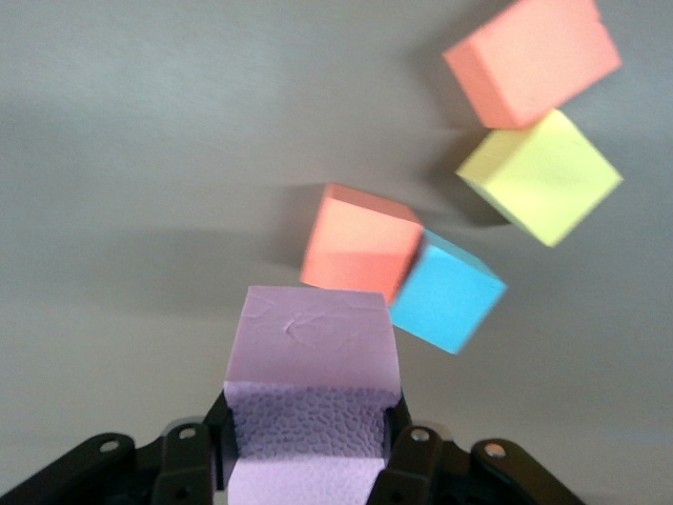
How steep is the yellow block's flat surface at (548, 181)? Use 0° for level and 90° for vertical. 0°
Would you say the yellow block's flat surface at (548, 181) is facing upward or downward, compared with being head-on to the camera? downward
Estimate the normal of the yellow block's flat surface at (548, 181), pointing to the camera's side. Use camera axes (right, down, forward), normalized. [-0.01, 0.31, -0.95]
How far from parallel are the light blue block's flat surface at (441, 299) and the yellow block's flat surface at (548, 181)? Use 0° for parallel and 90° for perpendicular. 1°
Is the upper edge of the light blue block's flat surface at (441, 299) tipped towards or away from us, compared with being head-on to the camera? towards us
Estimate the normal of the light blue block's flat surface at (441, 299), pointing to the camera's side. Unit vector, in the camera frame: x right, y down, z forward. [-0.01, 0.30, -0.95]
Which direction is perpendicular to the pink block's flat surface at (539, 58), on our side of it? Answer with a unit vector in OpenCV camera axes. [-0.03, 0.32, -0.95]
